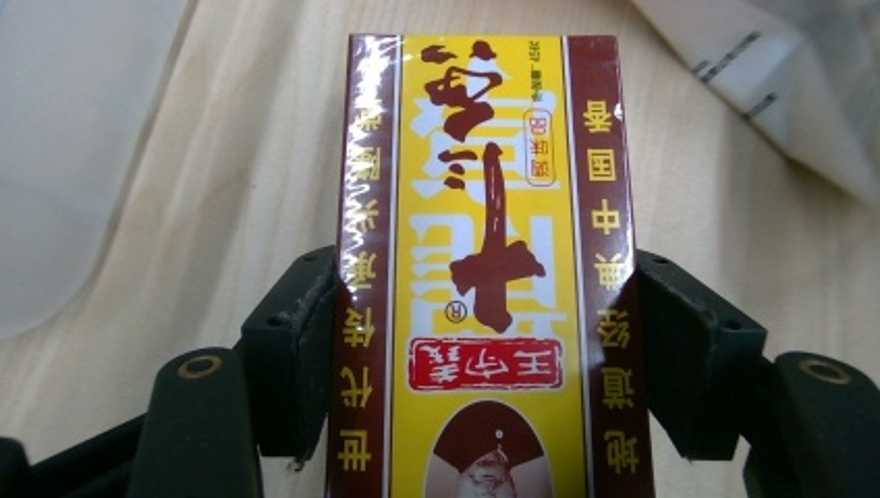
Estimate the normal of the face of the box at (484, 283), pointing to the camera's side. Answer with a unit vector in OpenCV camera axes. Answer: (-0.01, -0.22, -0.98)
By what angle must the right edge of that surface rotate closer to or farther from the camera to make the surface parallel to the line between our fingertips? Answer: turn it farther from the camera by 1°
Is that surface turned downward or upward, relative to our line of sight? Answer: upward
